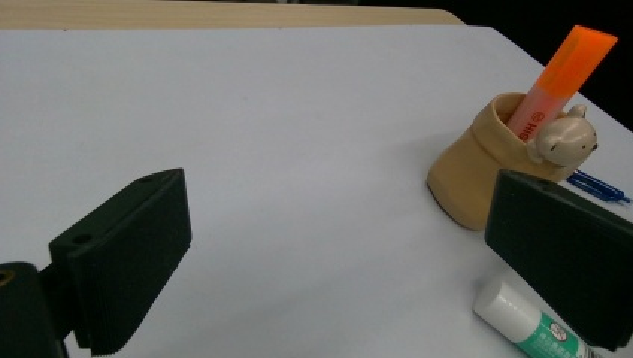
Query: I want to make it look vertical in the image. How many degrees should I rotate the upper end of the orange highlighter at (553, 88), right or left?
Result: turn it 39° left
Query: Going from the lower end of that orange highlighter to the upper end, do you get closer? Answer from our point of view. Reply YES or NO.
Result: YES
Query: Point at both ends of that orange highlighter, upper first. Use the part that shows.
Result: (599, 31) and (515, 136)
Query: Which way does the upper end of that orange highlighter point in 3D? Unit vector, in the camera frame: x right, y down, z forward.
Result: (0.29, -0.75, -0.60)
